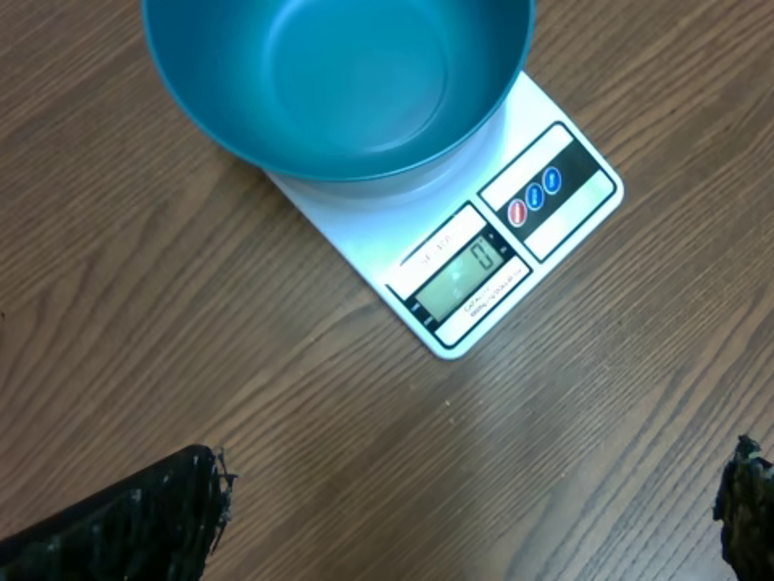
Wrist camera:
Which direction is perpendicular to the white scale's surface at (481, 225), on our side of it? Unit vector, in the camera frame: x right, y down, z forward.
(-0.03, -0.04, -1.00)
